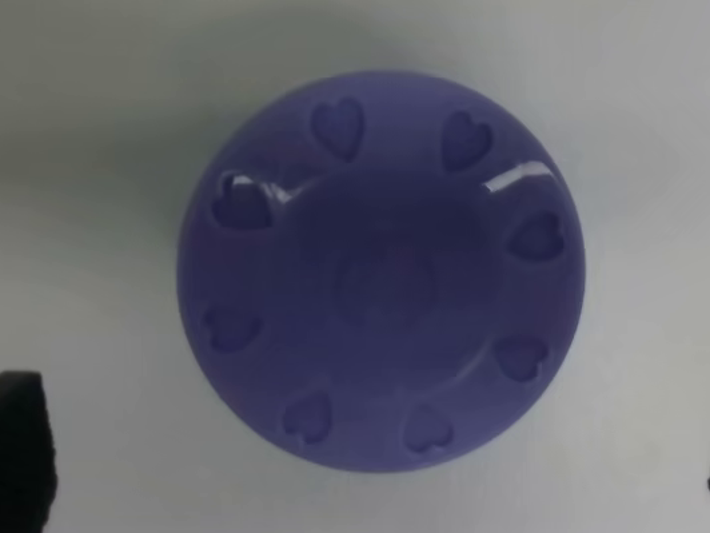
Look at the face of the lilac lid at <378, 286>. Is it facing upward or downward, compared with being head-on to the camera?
down
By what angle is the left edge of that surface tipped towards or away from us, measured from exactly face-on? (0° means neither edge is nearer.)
towards by 3°
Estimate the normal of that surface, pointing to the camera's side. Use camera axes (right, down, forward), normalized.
(0.02, 0.19, -0.98)
